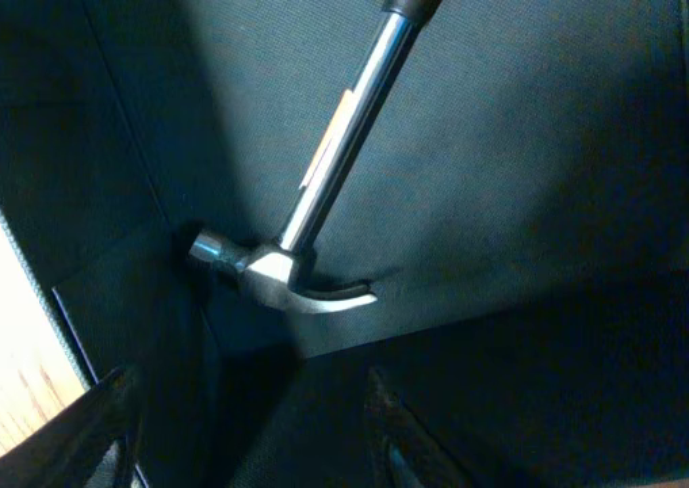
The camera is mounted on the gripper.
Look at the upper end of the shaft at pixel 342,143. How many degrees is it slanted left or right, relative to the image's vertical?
Right by 27°

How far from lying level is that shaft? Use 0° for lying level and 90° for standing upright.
2°

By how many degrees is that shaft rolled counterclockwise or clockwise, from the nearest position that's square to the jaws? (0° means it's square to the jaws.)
Clockwise by 24°

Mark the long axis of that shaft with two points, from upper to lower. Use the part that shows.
406,17 and 288,251

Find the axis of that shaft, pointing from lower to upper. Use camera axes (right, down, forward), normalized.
(0.46, -0.87, -0.19)

